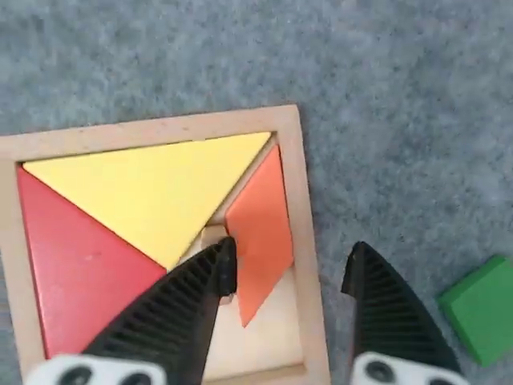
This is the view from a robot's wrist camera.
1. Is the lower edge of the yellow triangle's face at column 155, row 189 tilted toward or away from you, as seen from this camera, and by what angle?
0 deg
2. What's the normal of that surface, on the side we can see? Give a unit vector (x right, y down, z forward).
(0.11, 0.00, -0.99)
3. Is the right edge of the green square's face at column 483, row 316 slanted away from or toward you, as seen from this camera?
away from me
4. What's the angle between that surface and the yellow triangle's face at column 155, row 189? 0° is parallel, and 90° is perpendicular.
3 deg
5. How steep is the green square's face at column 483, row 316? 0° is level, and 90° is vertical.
3 deg
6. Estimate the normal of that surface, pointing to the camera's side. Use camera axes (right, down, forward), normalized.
(0.07, -0.03, -1.00)
